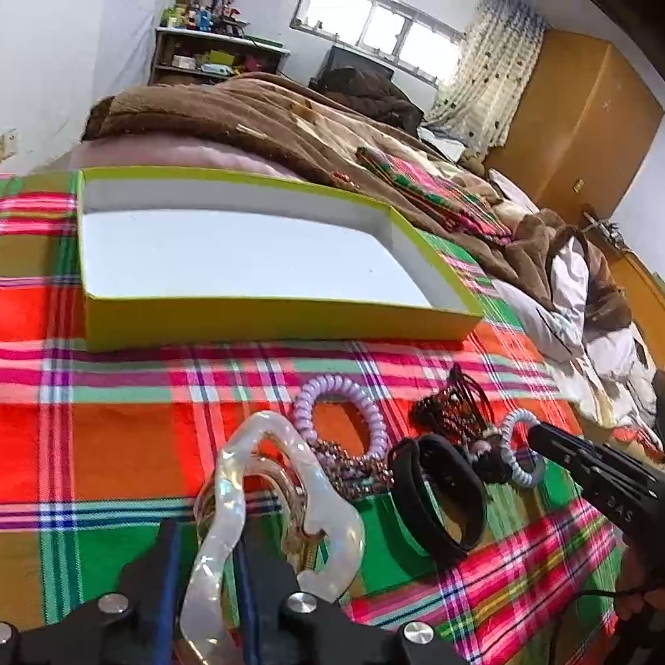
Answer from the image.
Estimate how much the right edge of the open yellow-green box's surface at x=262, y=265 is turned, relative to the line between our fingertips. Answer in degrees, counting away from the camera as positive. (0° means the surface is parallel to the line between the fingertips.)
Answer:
10
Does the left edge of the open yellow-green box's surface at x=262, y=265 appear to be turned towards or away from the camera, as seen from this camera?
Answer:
Towards
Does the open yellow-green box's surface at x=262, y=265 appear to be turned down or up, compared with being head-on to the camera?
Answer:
Up
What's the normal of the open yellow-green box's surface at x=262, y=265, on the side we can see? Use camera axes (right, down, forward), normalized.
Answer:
x=0.43, y=-0.68, z=-0.59
